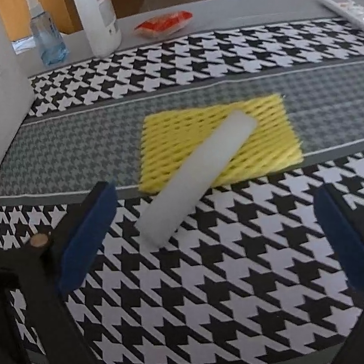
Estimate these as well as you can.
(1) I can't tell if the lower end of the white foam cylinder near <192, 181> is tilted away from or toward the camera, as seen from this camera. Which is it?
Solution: toward
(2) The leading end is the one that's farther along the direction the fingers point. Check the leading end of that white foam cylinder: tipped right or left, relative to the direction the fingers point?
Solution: right
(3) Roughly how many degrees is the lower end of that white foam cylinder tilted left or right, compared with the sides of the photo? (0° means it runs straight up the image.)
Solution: 40° left
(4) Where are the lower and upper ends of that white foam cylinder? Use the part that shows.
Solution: <136, 247> and <247, 113>
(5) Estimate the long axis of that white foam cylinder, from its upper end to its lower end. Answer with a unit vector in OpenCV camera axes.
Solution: x=-0.63, y=0.75, z=-0.19
